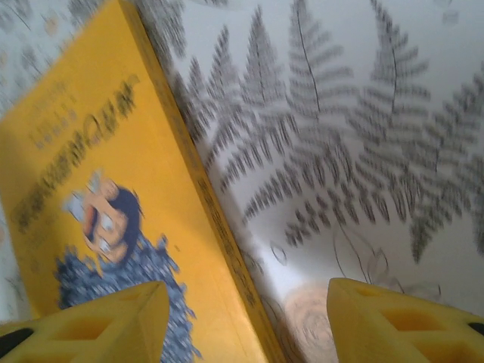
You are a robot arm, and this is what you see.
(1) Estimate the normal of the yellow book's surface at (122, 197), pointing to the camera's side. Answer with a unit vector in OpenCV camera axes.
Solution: [-0.45, -0.04, -0.89]
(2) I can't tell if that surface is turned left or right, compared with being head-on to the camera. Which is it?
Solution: left
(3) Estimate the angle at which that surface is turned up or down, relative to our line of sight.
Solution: 0°
